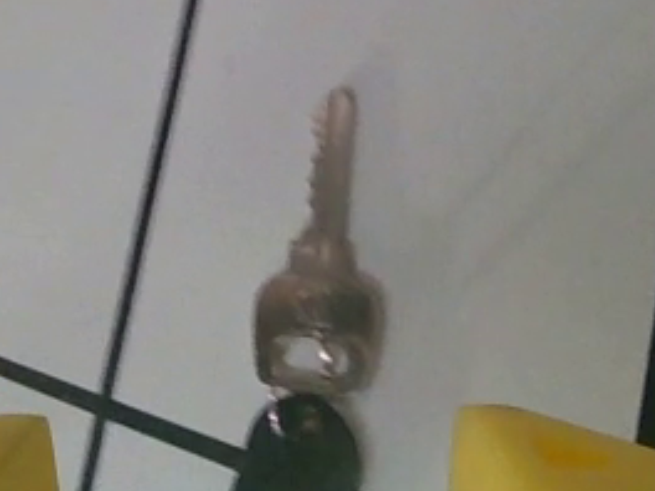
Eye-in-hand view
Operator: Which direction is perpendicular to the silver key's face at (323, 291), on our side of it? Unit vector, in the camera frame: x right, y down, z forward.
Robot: x=-0.53, y=-0.15, z=-0.83
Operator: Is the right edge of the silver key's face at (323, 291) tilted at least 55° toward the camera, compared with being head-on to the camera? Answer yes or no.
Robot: no
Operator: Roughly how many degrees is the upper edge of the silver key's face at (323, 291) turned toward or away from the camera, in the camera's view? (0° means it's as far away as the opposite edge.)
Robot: 8° away
